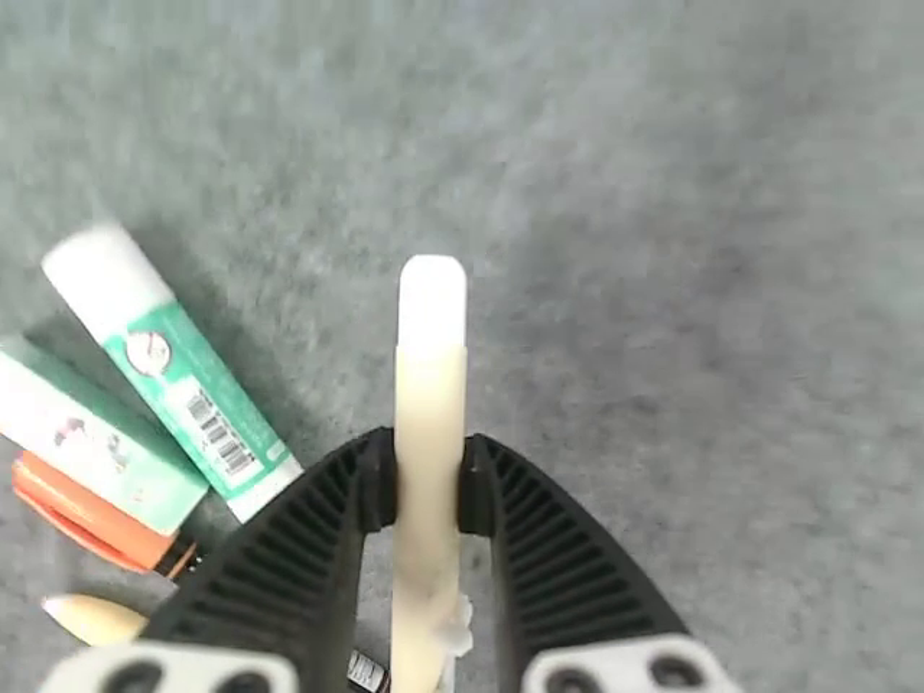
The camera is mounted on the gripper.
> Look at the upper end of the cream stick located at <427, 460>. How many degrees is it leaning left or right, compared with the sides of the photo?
right by 1°
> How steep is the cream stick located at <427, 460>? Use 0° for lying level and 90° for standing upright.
4°
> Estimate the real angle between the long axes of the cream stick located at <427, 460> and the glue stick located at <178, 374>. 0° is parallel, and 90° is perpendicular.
34°
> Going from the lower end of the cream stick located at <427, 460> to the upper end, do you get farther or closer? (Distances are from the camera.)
closer
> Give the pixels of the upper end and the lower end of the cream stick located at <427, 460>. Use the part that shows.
<431, 255> and <422, 692>
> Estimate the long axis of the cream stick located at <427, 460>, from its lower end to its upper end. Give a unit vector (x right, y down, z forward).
[0.03, -0.98, -0.18]
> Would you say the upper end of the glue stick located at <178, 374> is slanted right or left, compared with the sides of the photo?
left
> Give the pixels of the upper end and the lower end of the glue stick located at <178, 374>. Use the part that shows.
<74, 234> and <272, 501>
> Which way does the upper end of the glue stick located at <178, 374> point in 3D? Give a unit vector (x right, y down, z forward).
[-0.53, -0.83, -0.16]
